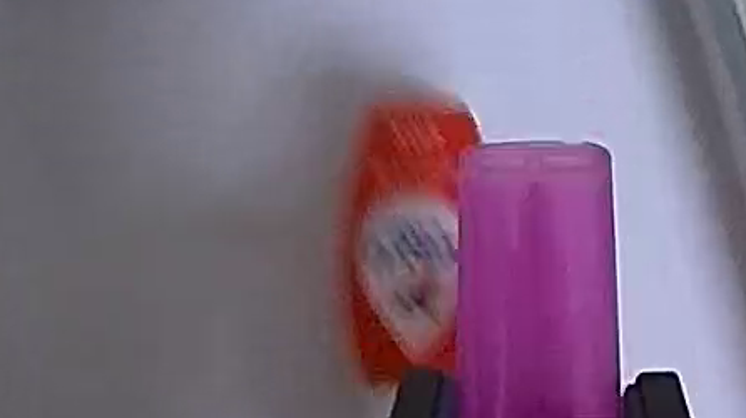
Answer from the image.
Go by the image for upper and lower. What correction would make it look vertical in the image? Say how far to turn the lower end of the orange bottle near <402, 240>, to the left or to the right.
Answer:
Turn it to the right by 4°.
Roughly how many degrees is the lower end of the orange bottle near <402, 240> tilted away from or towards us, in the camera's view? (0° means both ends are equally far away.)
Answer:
Towards us by 14°.
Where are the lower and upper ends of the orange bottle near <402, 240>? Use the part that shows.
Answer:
<393, 387> and <413, 94>
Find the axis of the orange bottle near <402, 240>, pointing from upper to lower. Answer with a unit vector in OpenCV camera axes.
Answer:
[-0.08, 0.96, -0.27]
